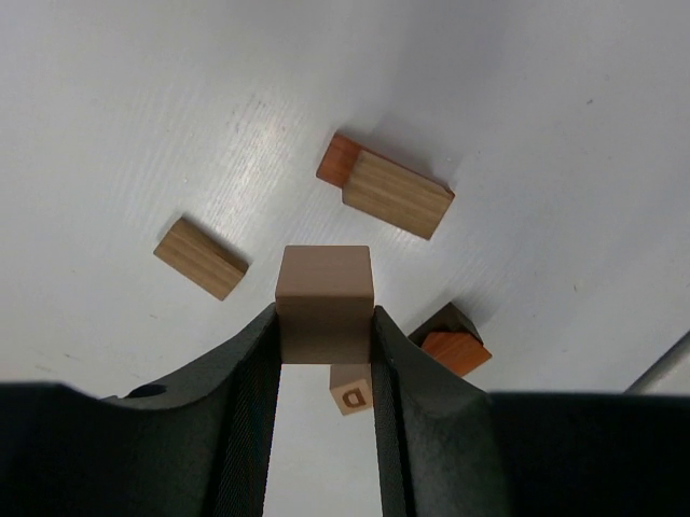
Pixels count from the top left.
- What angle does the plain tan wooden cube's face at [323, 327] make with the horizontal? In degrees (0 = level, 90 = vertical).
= 11 degrees.
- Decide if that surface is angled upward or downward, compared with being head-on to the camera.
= Downward.
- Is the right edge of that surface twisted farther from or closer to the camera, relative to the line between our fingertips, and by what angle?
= 0 degrees.
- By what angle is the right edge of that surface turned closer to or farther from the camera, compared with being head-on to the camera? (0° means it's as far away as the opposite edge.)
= Closer to the camera by 3 degrees.
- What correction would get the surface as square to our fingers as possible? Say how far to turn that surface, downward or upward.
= Turn it downward by 15 degrees.
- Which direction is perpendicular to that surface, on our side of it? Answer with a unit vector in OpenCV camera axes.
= [0.00, 0.57, -0.82]
